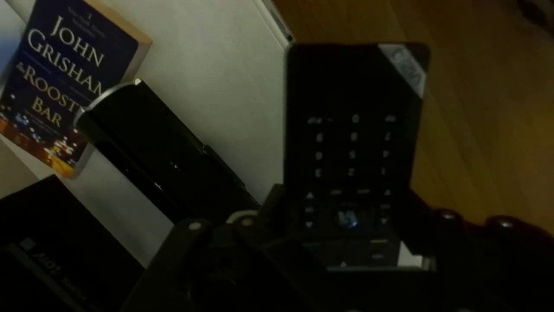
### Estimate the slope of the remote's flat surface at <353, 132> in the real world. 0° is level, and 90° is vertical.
9°

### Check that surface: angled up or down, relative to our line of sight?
Down

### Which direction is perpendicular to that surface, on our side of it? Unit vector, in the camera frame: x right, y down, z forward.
[-0.01, 0.33, -0.94]

